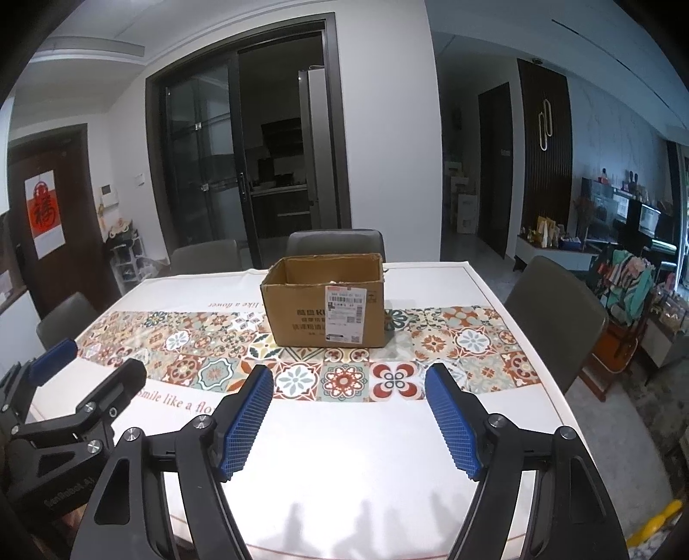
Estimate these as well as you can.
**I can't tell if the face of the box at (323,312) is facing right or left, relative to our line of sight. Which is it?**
Left

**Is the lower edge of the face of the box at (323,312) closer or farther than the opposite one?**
Farther

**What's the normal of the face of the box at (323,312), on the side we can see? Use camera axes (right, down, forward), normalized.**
(-0.10, 0.45, -0.89)

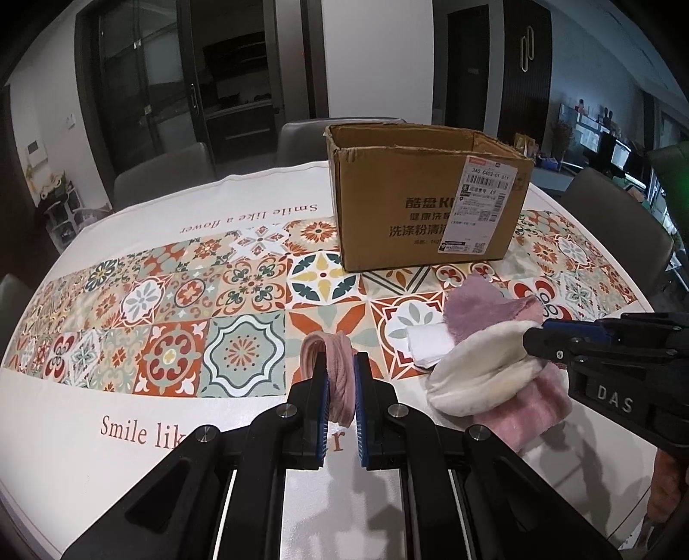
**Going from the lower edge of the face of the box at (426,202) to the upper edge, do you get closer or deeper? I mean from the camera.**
Closer

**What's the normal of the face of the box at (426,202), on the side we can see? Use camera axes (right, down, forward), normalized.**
(0.11, 0.69, -0.72)

